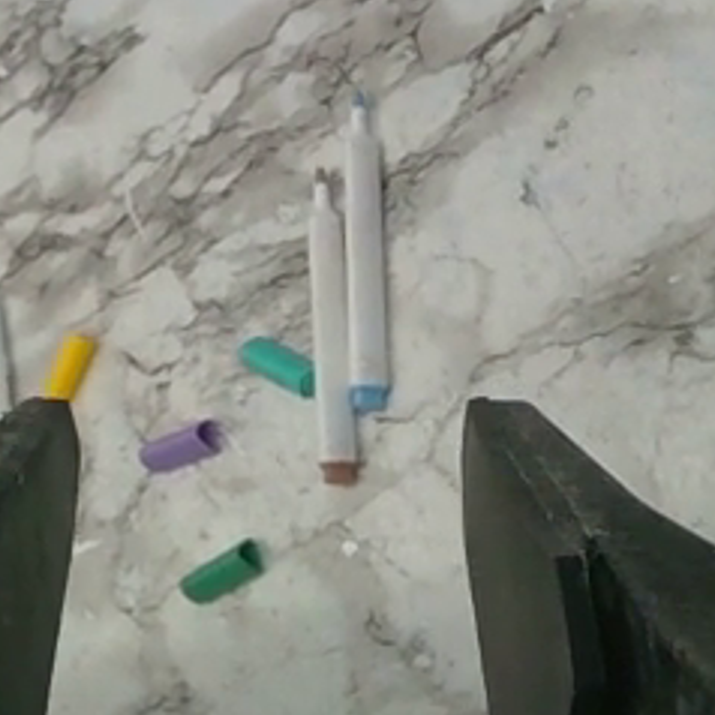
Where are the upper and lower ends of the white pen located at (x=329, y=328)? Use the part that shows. (x=322, y=172) and (x=337, y=485)
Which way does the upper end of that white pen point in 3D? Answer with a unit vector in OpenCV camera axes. x=-0.05, y=-0.98, z=0.21
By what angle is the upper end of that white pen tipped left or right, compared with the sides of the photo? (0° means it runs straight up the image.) Left by 3 degrees.
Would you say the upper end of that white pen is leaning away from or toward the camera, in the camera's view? Away.
